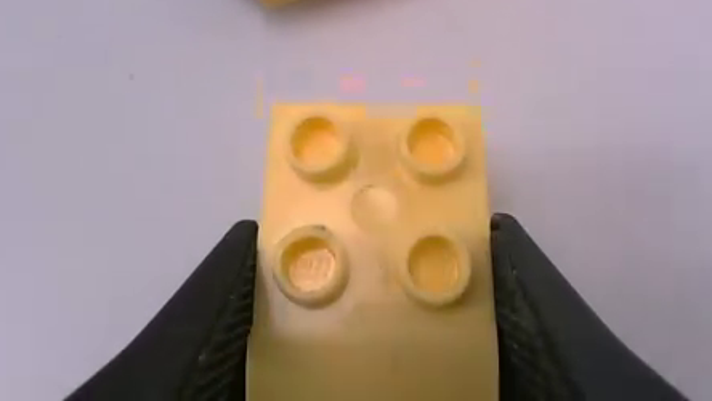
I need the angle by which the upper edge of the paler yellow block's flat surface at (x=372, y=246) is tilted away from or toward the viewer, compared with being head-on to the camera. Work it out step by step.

Normal (right, down, forward): [-0.08, -0.19, -0.98]
Result: Away from the viewer by 7 degrees.

